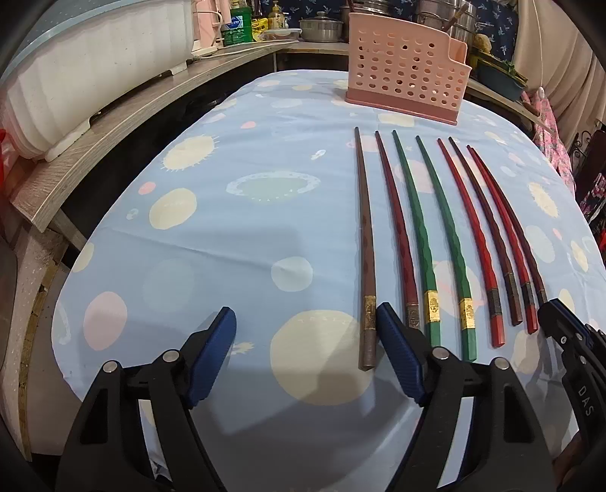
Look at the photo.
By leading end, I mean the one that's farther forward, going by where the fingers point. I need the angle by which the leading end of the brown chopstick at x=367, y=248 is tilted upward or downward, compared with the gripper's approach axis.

Upward by 40 degrees

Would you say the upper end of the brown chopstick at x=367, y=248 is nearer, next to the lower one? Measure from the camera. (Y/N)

N

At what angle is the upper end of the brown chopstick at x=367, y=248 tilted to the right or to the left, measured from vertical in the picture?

To the left by 2 degrees

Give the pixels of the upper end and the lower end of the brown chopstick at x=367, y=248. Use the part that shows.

x=356, y=127 and x=366, y=370

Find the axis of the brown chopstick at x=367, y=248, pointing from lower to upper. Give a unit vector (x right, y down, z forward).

[0.12, -0.82, 0.57]

